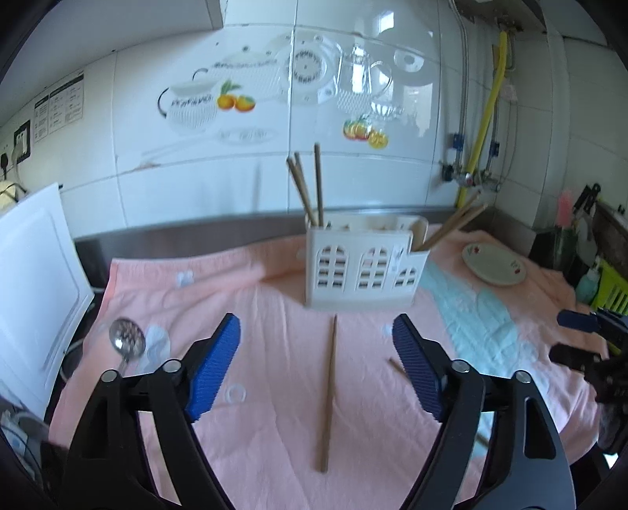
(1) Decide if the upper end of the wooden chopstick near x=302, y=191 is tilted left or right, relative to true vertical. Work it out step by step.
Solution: Ends: upper x=289, y=156; lower x=314, y=226
Axis, lower to upper (right, down, forward): x=-0.27, y=-0.68, z=-0.68
Up: x=0.04, y=-0.86, z=-0.50
Result: left
